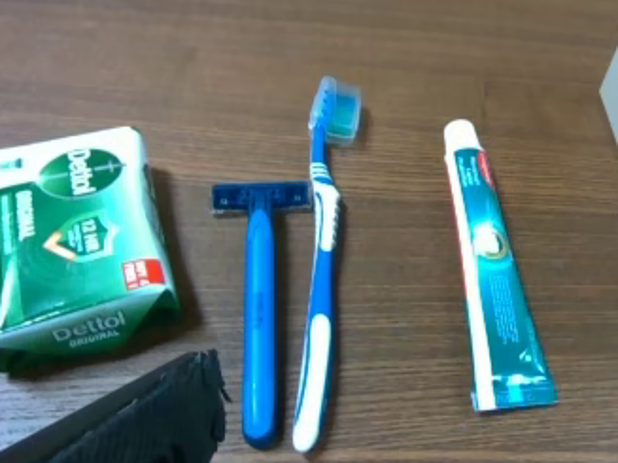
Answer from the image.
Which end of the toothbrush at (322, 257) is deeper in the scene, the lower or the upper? upper
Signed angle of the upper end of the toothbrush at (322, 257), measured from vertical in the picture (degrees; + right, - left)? 3
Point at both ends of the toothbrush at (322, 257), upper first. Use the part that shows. (331, 78) and (313, 452)
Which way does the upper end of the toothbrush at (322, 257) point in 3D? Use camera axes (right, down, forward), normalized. [0.04, -0.79, 0.61]
